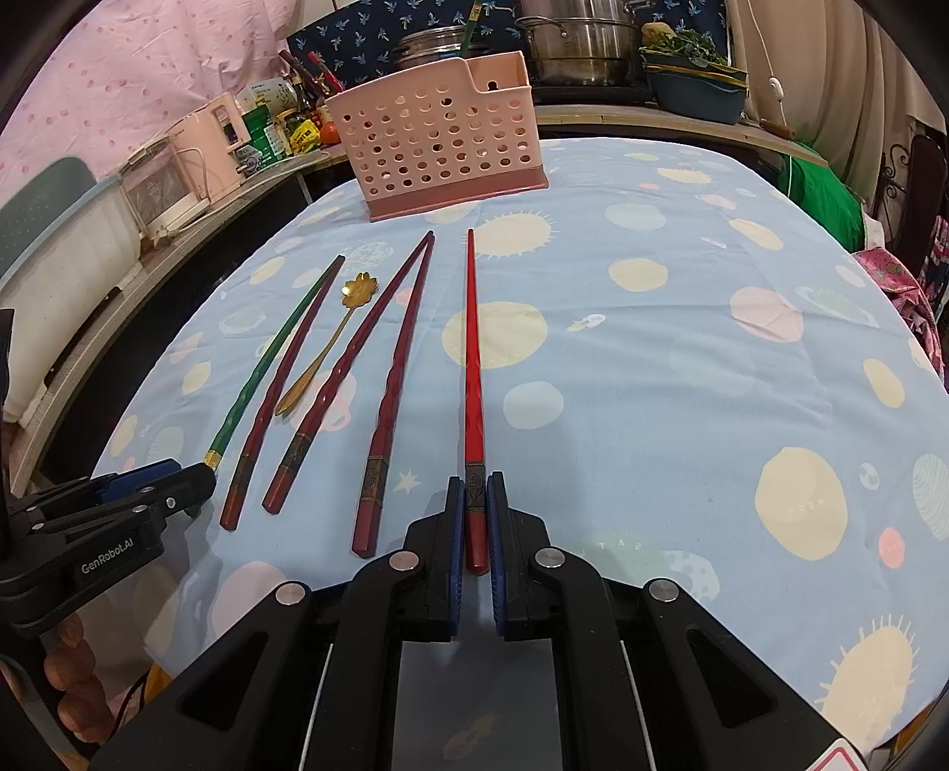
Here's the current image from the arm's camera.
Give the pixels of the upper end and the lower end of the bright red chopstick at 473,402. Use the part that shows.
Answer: 470,229 and 477,575
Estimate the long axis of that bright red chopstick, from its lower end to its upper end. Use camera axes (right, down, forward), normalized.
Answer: (-0.02, -0.71, 0.70)
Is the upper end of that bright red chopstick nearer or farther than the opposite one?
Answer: farther
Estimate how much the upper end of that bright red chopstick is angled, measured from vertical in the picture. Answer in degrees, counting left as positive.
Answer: 1
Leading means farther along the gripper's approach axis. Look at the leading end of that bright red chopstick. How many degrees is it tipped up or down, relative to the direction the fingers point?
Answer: 33° up
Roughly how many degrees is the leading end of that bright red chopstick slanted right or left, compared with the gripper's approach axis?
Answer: 2° left
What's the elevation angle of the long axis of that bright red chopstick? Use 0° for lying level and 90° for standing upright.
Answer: 2°
